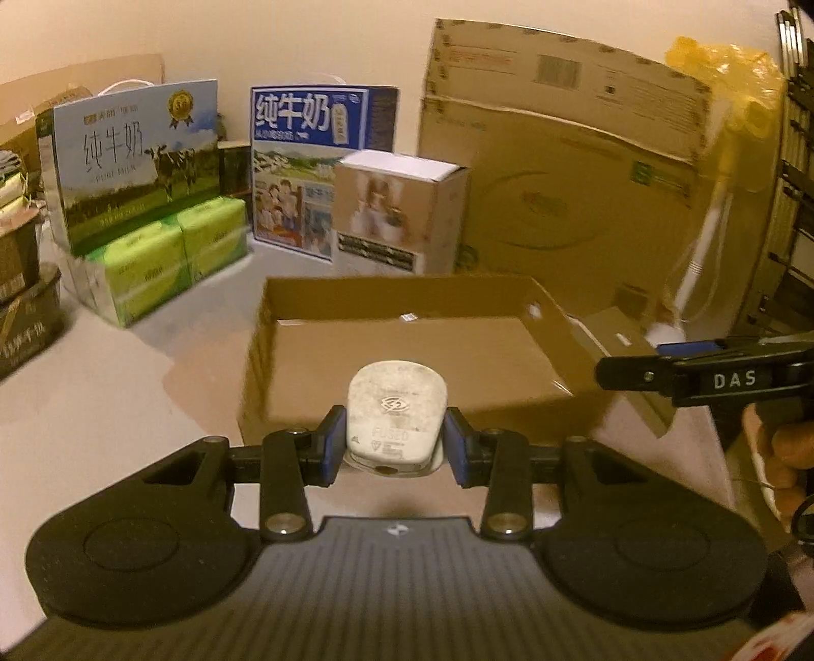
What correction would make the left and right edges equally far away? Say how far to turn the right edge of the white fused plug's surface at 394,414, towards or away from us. Turn it towards us by 2°
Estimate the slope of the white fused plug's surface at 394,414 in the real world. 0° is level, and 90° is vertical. 12°
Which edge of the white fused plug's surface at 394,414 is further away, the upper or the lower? The upper edge
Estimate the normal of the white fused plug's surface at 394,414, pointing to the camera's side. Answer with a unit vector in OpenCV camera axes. [0.05, -0.68, -0.73]
